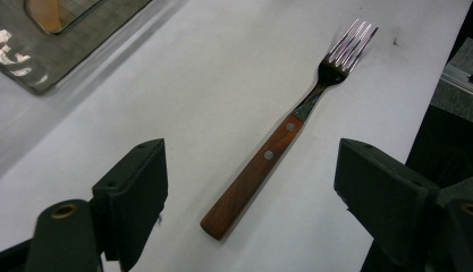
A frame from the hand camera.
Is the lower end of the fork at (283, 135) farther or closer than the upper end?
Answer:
closer
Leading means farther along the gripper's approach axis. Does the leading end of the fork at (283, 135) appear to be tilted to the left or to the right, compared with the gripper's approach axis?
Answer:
right
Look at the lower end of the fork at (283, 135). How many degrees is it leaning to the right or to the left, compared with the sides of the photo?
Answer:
37° left
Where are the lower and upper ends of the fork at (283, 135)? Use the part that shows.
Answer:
(209, 234) and (367, 22)
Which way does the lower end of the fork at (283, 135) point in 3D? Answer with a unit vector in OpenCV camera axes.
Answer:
x=-0.60, y=0.70, z=-0.39
